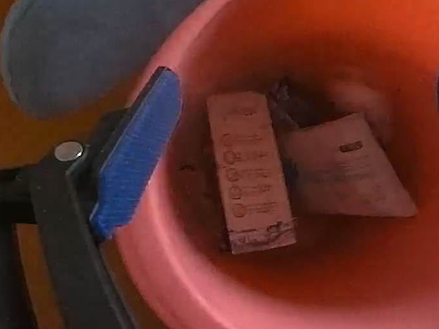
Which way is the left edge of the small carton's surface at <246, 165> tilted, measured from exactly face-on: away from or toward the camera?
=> toward
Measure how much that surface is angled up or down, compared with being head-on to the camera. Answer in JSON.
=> {"direction": "down", "degrees": 3}
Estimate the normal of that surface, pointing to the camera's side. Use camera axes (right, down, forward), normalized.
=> x=0.10, y=0.05, z=-0.99
